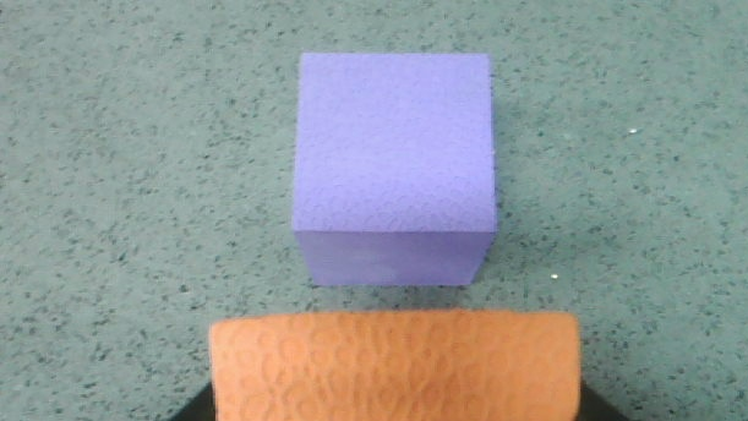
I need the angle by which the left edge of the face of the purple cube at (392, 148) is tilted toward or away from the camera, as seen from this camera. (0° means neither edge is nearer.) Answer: 0 degrees
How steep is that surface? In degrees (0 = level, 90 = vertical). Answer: 1 degree
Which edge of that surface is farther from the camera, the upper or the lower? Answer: Upper
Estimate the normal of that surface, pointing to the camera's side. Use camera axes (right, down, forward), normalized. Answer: x=-0.03, y=-0.38, z=-0.92
